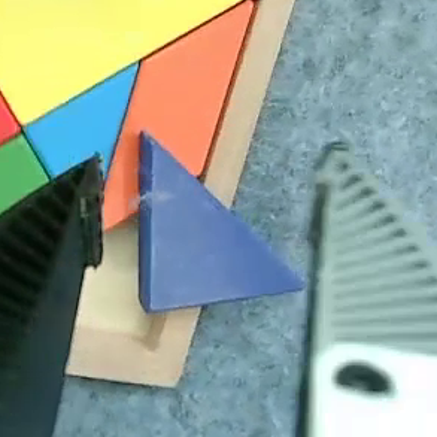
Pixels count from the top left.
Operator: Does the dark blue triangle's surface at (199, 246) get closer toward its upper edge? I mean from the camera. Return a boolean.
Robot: True
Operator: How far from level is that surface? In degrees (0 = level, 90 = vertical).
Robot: 3 degrees.
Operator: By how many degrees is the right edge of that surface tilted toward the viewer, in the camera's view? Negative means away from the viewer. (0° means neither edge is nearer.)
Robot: -18
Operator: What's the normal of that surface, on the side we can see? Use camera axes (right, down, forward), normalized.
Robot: x=0.31, y=0.29, z=-0.90
